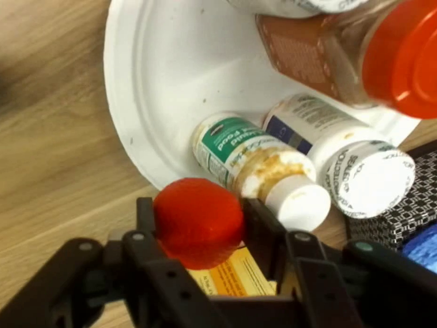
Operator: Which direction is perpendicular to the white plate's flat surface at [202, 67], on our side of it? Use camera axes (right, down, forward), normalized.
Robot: [0.37, 0.46, -0.81]
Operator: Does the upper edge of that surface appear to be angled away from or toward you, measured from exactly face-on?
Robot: Toward me
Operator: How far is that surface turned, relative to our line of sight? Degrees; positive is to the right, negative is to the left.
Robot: 20
